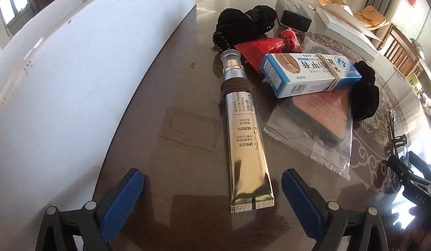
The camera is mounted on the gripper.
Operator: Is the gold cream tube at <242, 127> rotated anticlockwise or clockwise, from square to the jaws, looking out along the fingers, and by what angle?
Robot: anticlockwise by 5°
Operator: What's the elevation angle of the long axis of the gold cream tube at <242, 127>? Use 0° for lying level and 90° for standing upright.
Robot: 4°
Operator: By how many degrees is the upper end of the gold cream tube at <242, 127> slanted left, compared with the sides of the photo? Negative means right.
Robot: 9
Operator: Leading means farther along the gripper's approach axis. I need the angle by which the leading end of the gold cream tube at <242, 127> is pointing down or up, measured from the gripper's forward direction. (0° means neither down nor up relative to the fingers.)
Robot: up by 49°
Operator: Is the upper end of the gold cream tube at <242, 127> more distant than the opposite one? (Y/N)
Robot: Y
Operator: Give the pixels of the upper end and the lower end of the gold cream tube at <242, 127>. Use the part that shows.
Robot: <227, 43> and <252, 211>
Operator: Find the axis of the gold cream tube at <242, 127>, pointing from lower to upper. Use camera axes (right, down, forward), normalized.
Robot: x=-0.07, y=-0.91, z=0.41
